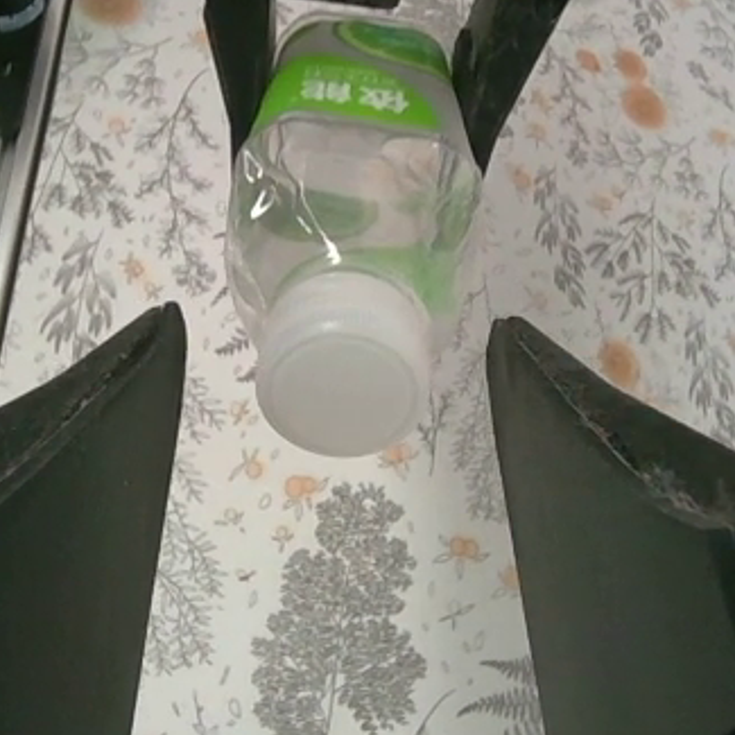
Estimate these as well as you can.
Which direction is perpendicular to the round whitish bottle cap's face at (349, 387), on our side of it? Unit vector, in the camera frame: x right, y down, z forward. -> [0.08, 0.57, -0.82]
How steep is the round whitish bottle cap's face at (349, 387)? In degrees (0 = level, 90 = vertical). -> 55°
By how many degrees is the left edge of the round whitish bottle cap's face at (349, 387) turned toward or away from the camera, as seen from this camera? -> toward the camera by 4°
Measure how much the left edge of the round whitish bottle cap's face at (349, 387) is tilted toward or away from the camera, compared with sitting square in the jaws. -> toward the camera by 3°
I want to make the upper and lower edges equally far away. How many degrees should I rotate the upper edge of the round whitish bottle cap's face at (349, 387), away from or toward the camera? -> turn it away from the camera by 36°
